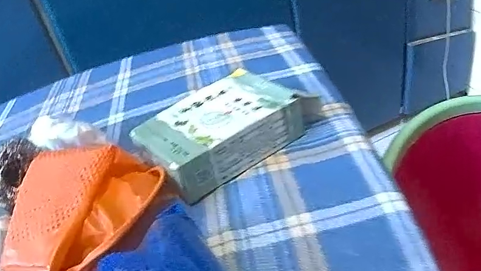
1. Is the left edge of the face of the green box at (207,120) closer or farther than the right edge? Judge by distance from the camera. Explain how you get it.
Normal (right, down, forward): x=-0.15, y=-0.81, z=-0.57
Result: Farther.
